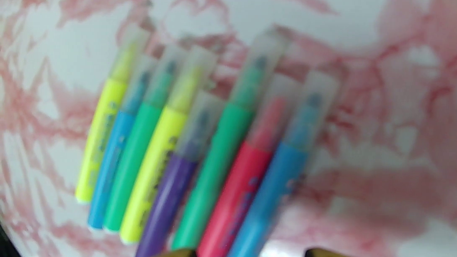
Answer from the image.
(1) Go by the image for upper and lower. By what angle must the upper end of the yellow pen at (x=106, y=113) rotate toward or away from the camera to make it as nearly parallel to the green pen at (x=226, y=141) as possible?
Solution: turn it 3° away from the camera
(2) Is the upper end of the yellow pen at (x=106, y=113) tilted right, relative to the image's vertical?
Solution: yes
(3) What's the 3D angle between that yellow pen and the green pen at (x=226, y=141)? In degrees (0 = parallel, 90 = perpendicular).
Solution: 3°
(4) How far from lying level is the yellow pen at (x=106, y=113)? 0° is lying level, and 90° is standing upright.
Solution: 3°
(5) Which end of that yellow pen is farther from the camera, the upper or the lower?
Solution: the lower end
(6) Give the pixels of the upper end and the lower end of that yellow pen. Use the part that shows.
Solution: (x=141, y=26) and (x=82, y=202)
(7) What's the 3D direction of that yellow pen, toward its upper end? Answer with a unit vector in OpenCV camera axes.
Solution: [0.41, -0.90, -0.15]
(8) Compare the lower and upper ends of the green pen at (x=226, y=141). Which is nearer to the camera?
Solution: the upper end
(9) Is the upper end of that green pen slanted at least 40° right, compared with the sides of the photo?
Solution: no
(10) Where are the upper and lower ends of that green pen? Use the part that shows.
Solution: (x=273, y=30) and (x=182, y=252)
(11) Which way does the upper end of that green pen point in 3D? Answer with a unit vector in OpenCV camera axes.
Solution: [0.38, -0.92, -0.11]
